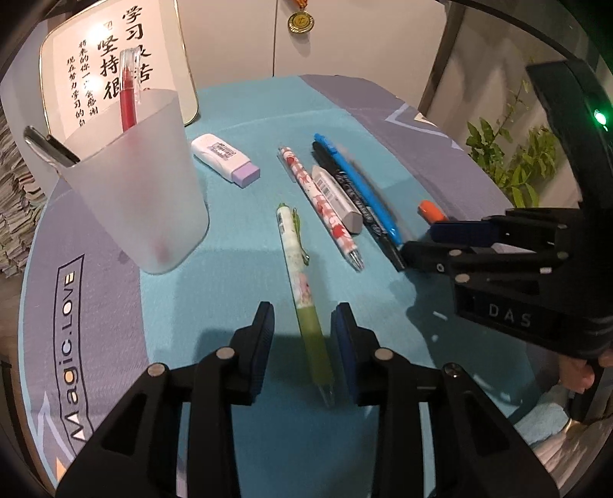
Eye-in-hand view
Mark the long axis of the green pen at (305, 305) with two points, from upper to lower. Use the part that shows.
(282, 204) and (329, 405)
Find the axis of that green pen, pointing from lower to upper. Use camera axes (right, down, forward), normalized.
[-0.22, -0.84, 0.51]
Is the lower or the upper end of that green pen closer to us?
Lower.
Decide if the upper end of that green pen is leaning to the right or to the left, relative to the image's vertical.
Left.
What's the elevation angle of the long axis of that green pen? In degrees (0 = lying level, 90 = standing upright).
0 degrees.
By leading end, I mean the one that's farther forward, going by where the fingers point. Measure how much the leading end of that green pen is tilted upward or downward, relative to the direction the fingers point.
44 degrees up.
